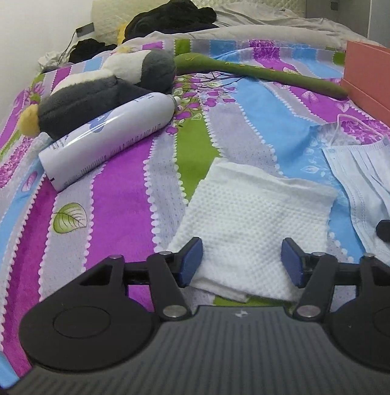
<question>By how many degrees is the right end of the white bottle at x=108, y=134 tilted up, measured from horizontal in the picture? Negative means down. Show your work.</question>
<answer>Ends: right x=175, y=98; left x=47, y=177
Result: 32</answer>
